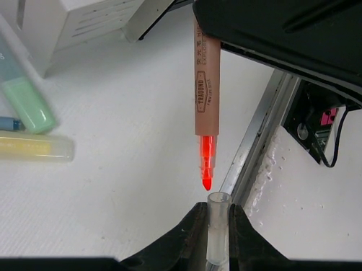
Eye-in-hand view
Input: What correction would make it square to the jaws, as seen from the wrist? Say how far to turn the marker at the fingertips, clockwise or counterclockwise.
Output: turn it 1° counterclockwise
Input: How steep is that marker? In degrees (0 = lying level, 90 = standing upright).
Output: 15°
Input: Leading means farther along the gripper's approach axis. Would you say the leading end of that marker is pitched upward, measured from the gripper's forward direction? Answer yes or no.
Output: yes
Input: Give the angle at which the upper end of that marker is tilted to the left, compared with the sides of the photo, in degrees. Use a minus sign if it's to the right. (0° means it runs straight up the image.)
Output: 0
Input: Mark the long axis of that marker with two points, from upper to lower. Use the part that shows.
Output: (x=208, y=20) and (x=207, y=190)
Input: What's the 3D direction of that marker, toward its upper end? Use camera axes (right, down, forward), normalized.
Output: x=-0.01, y=-0.99, z=-0.15
